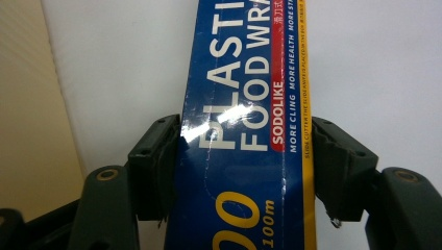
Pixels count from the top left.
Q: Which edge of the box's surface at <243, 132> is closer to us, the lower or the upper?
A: The lower edge
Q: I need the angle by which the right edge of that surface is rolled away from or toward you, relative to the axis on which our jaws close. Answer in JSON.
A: {"direction": "toward", "degrees": 8}
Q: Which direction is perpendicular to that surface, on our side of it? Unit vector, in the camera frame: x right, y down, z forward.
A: x=-0.15, y=-0.33, z=-0.93
